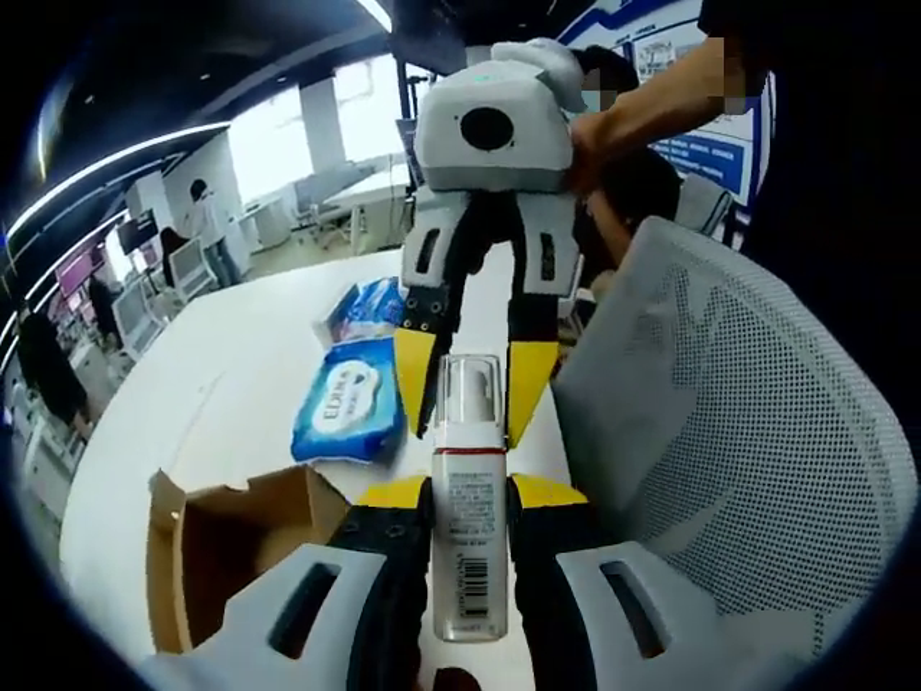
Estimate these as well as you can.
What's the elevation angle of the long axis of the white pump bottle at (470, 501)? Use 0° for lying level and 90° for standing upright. 18°
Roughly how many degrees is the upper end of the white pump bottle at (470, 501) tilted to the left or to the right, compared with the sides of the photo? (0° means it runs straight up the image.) 1° left
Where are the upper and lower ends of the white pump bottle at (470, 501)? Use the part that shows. (468, 354) and (472, 642)
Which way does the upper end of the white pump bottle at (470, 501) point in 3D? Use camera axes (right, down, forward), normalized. x=0.01, y=-0.84, z=0.54
